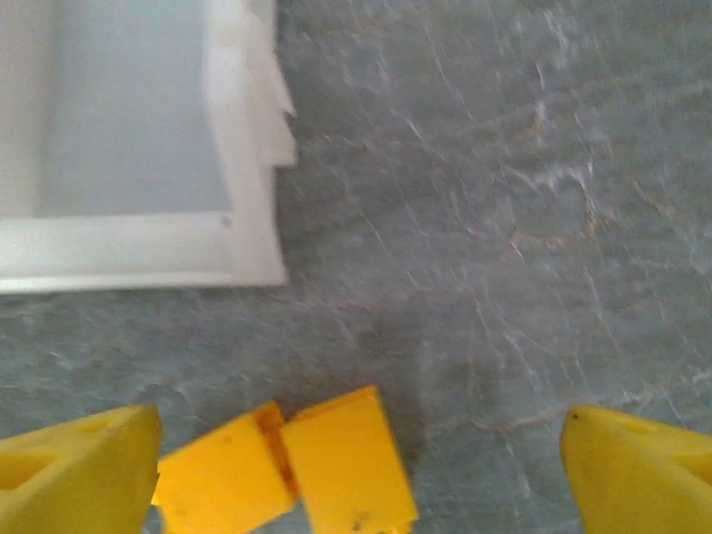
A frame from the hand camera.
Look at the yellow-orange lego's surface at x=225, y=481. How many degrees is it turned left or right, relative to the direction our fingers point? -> 3 degrees left
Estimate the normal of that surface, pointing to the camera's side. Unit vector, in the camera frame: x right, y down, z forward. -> [-0.06, -0.16, -0.99]
